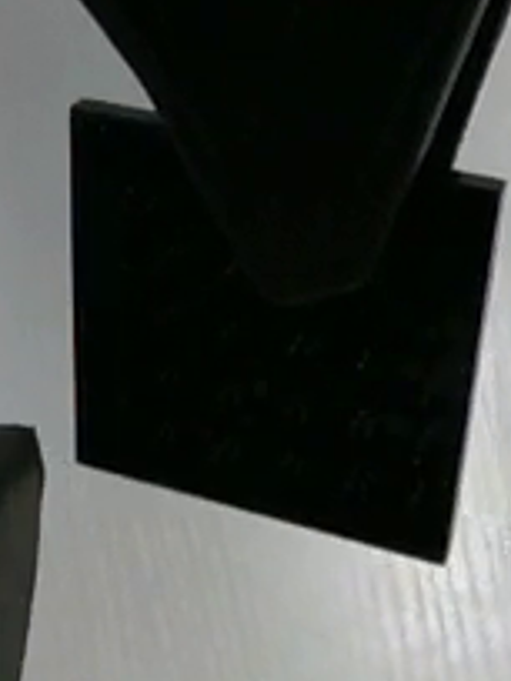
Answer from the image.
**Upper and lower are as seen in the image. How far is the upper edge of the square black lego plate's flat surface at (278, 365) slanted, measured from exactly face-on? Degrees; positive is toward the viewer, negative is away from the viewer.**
24

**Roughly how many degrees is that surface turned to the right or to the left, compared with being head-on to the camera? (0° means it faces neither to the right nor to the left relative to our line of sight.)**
18° to the left

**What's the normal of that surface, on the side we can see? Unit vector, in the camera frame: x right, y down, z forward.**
[-0.29, 0.38, -0.88]

